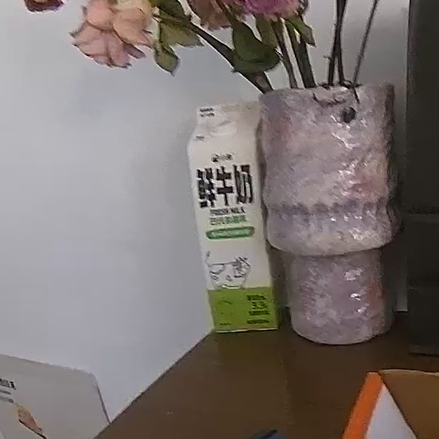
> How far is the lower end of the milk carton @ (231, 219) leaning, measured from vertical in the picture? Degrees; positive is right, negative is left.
7
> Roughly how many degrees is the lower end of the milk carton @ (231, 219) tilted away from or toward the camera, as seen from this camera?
away from the camera by 10°
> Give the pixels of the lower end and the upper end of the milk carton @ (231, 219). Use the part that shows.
(249, 332) and (219, 104)
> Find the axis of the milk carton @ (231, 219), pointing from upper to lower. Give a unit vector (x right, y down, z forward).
x=0.15, y=0.98, z=0.16
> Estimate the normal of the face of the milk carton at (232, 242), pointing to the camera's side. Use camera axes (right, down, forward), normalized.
x=-0.31, y=0.21, z=-0.93
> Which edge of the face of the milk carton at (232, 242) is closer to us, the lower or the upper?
the upper edge
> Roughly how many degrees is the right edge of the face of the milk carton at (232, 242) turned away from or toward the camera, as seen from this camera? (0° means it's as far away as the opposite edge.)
toward the camera by 17°
